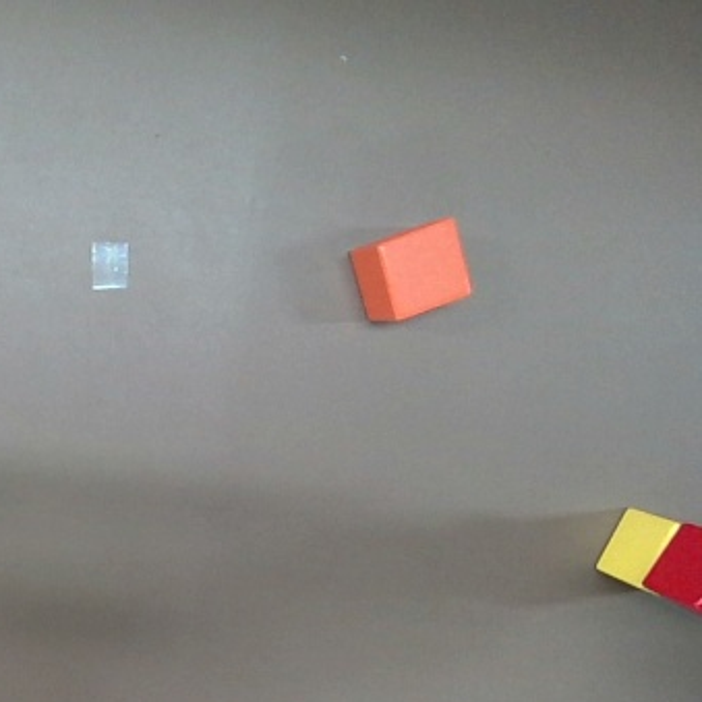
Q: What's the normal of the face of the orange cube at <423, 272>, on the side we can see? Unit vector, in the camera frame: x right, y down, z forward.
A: [0.32, 0.09, -0.94]
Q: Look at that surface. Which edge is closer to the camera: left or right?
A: the left edge
